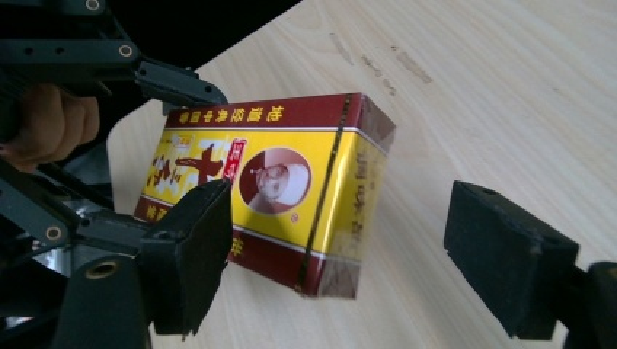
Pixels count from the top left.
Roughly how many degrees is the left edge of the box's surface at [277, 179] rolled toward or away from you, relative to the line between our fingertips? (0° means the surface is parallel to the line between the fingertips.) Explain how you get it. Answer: Normal (right, down, forward): [-0.59, -0.27, -0.76]
Line between the fingertips: [1.00, 0.01, 0.01]
Result: 37° away
